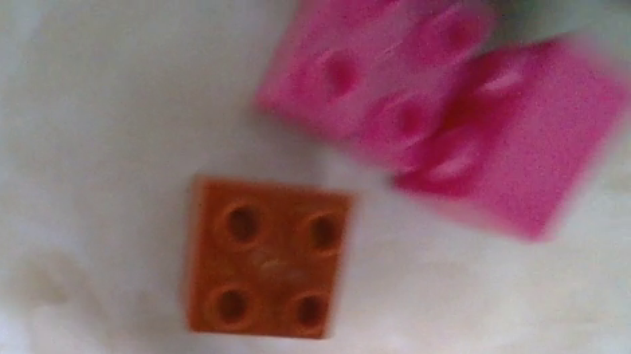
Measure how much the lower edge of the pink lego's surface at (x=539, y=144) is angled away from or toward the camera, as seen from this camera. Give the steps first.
Normal (right, down, forward): (0.31, 0.07, -0.95)
Result: 4 degrees away from the camera.
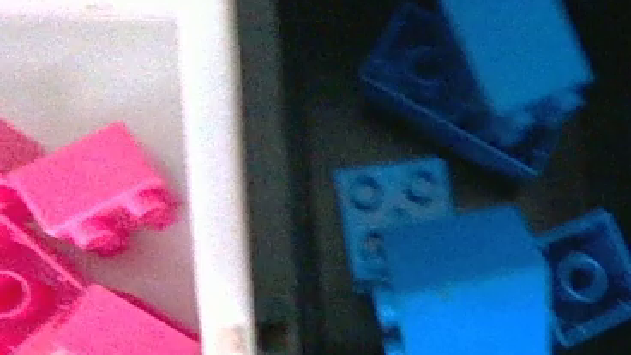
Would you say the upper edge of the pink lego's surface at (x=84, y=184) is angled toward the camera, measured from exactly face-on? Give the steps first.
Normal (right, down, forward): (-0.04, -0.27, -0.96)
Result: No.
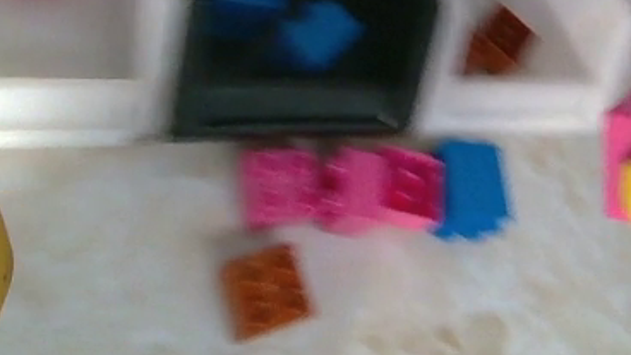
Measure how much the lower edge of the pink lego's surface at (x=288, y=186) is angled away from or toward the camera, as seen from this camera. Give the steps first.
Normal (right, down, forward): (0.27, -0.26, -0.92)
Result: 15 degrees toward the camera.
